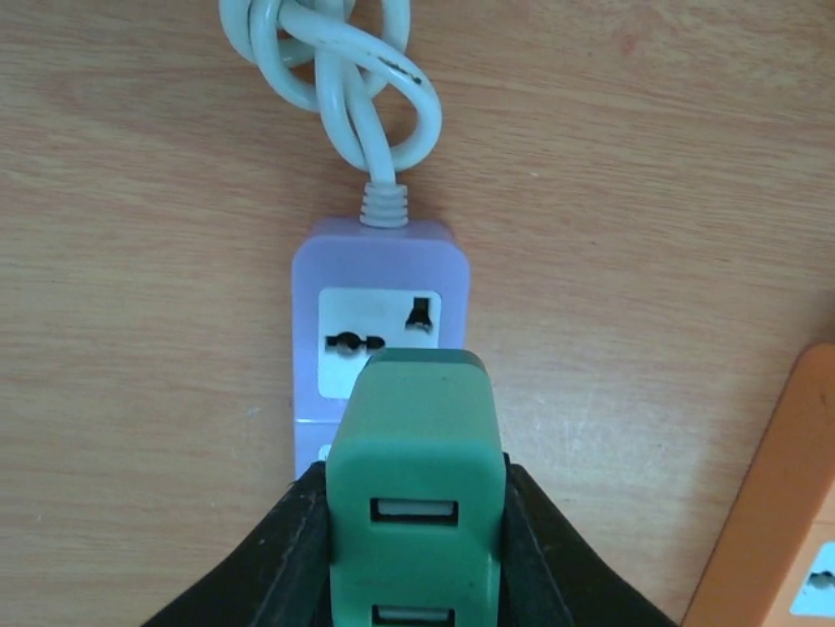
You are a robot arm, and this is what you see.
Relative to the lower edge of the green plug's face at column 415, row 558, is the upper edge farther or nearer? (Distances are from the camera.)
Nearer.
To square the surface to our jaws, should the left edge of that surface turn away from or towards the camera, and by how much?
Turn it 3 deg towards the camera.
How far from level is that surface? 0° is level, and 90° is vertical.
15 deg.
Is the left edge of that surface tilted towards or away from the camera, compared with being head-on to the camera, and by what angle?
4 deg away.
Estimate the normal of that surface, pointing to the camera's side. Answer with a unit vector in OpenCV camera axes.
x=-0.05, y=0.11, z=-0.99
